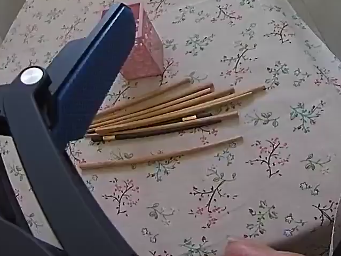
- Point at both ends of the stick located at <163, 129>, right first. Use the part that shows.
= <238, 113> and <87, 139>
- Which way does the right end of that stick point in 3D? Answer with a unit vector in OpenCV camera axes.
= x=0.94, y=-0.22, z=-0.26
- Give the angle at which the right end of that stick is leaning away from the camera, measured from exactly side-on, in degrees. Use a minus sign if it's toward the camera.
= -17
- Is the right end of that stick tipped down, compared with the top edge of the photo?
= nope
